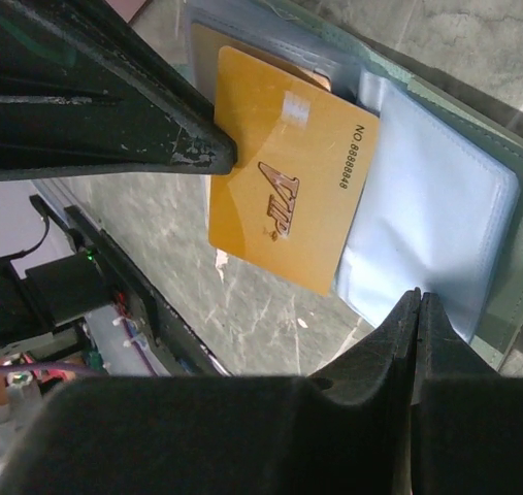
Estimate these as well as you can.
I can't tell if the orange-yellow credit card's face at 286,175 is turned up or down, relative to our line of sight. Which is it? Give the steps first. Normal (right, down, forward): [-0.56, 0.53, -0.64]
Result: Down.
